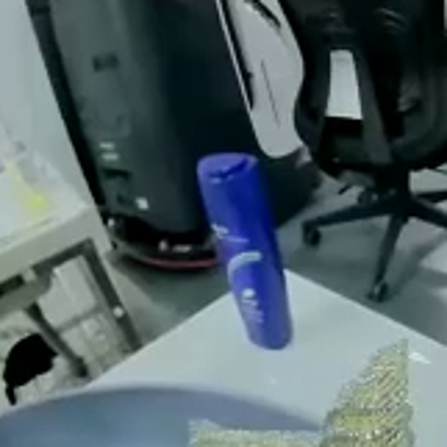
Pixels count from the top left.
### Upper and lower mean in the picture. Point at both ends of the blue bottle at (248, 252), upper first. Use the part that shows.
(221, 152) and (277, 349)

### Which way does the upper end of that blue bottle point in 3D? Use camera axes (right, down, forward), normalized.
[-0.26, -0.87, -0.41]

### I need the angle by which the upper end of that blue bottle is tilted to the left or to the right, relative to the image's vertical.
Left by 16 deg

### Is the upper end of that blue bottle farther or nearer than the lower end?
Nearer

